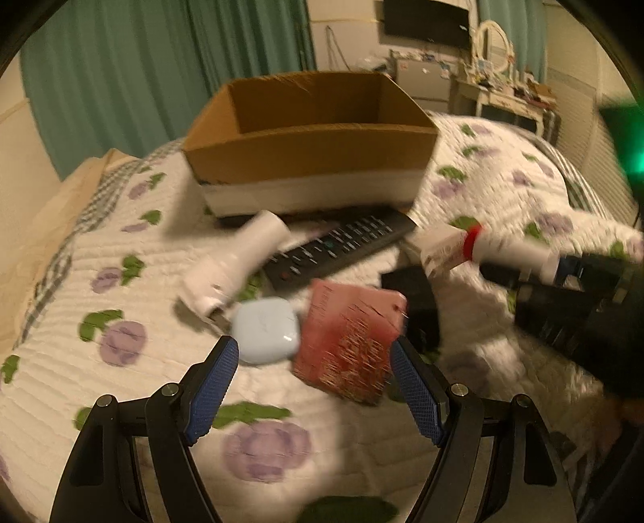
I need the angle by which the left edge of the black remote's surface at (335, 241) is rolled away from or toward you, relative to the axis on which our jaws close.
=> 5° away from me
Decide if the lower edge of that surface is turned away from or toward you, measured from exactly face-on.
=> toward me
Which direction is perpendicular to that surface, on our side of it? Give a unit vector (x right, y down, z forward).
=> (-0.05, -0.67, -0.74)
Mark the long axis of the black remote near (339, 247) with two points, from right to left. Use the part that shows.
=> (410, 214) and (268, 281)
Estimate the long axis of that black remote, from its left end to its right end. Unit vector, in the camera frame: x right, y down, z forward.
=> (0.85, -0.42, 0.31)
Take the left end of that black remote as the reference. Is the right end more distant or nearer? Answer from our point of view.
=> more distant
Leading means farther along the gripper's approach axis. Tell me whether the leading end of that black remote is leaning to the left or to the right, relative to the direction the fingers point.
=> to the right
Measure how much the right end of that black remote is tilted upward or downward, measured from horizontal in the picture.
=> 25° upward
